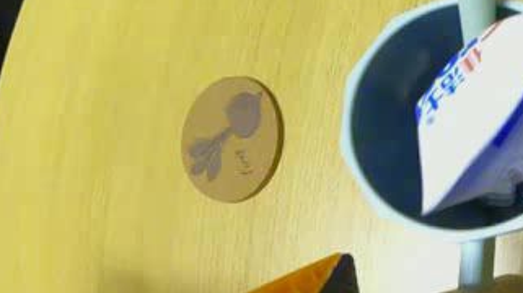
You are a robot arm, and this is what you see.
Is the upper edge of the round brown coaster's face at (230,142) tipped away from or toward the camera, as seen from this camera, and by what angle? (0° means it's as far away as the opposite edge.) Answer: 10° away from the camera
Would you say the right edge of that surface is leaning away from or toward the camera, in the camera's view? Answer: toward the camera
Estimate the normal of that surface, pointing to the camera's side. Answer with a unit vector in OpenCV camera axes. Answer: [-0.63, -0.11, -0.77]
